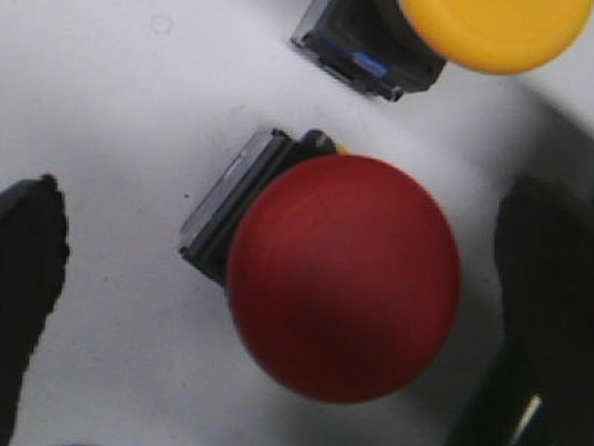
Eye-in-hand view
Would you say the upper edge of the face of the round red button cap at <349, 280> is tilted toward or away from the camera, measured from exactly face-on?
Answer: toward
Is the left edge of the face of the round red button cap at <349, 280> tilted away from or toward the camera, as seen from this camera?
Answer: toward
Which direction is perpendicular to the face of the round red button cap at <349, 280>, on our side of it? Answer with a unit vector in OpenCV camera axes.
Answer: (0.22, 0.09, -0.97)
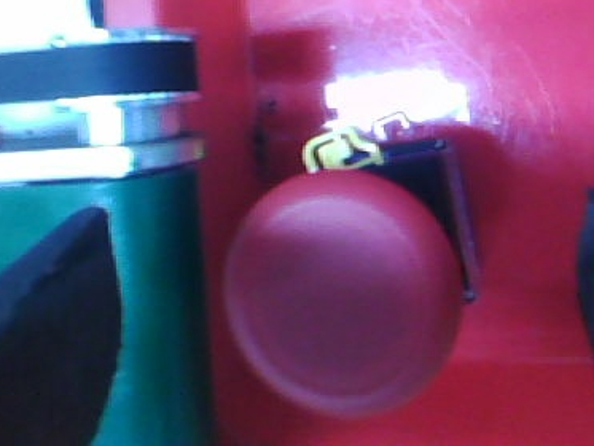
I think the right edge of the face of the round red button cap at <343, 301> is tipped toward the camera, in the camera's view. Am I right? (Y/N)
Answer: Y
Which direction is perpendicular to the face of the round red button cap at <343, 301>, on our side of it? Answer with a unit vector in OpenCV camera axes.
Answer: (-0.28, 0.19, -0.94)
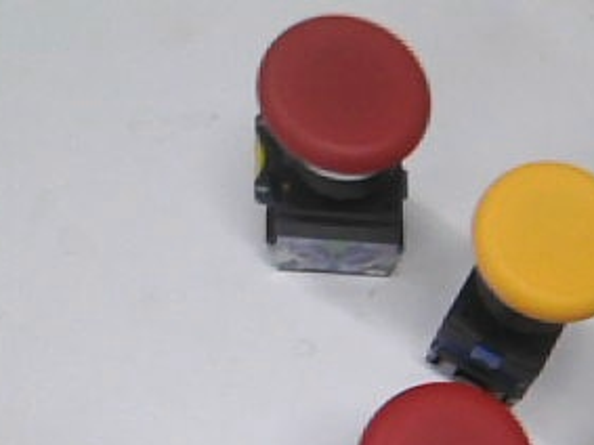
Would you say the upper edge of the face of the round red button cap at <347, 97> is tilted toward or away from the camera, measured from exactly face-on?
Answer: away
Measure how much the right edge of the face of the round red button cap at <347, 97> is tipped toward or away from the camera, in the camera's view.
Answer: away by 4°
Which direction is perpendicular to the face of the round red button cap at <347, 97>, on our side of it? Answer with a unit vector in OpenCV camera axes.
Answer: (0.01, -0.46, -0.89)
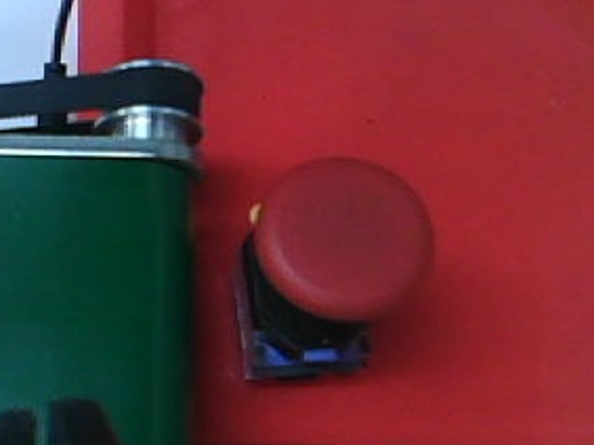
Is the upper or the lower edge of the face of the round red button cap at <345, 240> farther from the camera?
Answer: upper
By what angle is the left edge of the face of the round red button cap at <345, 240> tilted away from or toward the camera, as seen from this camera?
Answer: toward by 15°
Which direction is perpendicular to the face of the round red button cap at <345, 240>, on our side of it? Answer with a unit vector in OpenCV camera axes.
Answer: (0.20, -0.32, -0.92)
